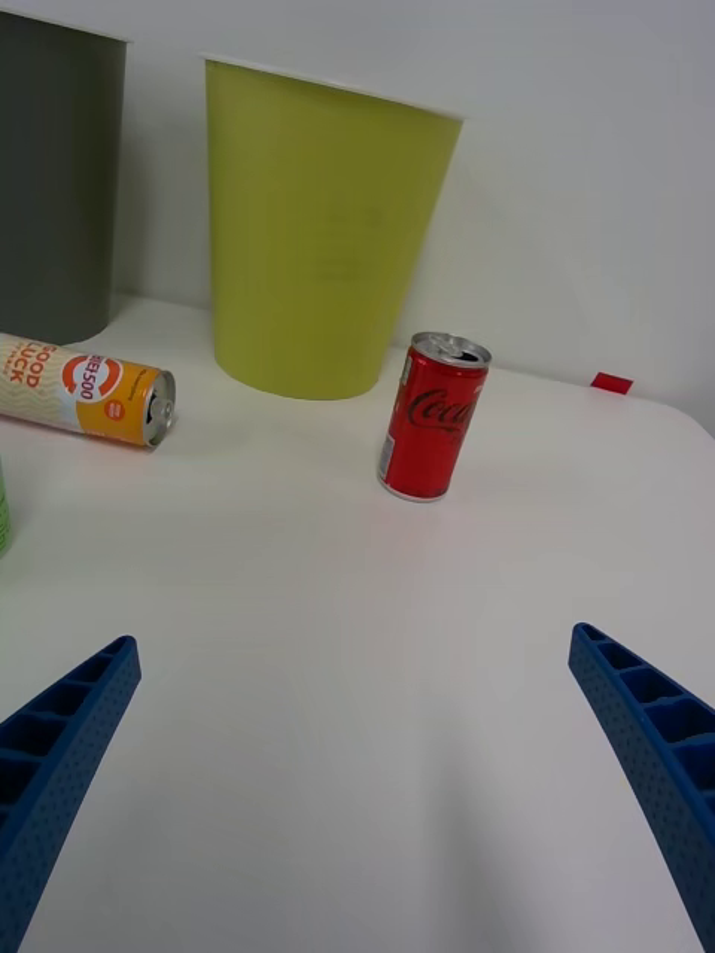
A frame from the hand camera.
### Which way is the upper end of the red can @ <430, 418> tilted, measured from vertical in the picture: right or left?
right

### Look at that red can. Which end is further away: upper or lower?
the lower end

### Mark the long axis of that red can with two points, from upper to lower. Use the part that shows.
<455, 336> and <407, 498>

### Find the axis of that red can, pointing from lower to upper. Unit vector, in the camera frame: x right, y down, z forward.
(0.19, -0.81, -0.55)

